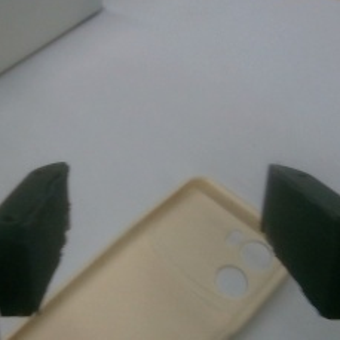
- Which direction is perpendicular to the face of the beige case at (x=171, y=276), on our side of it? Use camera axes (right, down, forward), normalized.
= (-0.14, -0.60, -0.79)
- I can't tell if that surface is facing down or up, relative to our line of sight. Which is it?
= up
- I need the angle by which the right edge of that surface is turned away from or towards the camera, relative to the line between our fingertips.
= towards by 13 degrees
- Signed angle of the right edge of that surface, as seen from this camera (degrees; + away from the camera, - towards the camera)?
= -8
